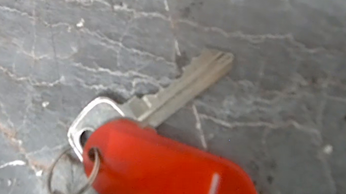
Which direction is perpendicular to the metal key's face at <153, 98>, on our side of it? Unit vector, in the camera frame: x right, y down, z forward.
(-0.21, 0.12, -0.97)

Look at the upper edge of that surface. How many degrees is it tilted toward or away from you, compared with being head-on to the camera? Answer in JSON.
{"direction": "toward", "degrees": 7}

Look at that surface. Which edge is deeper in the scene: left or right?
the left edge

